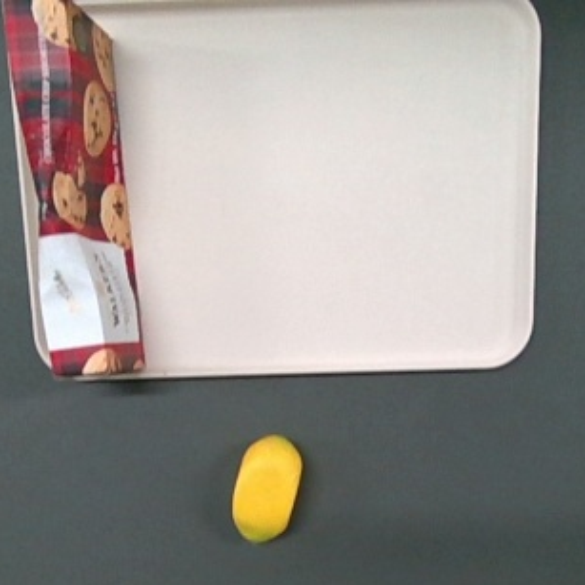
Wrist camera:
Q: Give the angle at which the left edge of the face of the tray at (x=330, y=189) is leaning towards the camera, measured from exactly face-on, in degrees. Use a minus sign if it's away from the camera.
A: 0
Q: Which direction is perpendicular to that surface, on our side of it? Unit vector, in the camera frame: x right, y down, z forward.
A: x=-0.05, y=-0.05, z=-1.00
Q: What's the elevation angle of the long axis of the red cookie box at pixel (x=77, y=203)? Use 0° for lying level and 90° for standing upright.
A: 2 degrees
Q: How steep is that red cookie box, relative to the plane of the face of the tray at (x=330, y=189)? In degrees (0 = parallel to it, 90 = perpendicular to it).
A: 2 degrees
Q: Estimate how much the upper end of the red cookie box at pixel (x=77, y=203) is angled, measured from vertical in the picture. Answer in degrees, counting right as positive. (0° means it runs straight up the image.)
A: -7
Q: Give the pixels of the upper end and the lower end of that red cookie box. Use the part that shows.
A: (x=53, y=0) and (x=97, y=376)
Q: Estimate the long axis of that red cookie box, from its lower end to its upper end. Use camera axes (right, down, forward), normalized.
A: x=-0.06, y=-1.00, z=0.01
